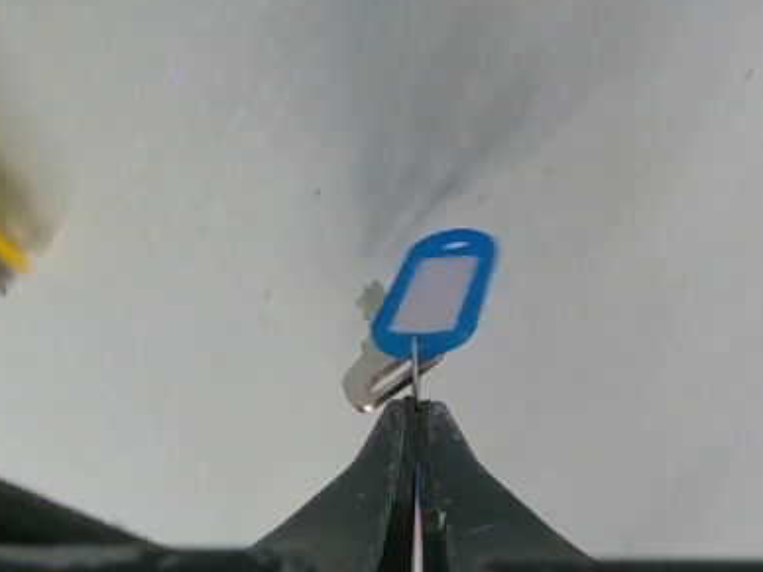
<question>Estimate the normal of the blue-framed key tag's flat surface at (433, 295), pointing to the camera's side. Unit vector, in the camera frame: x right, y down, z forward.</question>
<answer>(-0.14, -0.83, -0.54)</answer>
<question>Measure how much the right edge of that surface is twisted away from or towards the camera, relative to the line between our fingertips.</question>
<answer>towards the camera by 6°</answer>
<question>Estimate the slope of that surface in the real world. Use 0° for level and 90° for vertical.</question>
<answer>84°</answer>
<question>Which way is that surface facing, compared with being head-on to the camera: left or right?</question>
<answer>left</answer>
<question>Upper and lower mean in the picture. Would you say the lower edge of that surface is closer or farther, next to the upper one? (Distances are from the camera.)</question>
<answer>closer</answer>
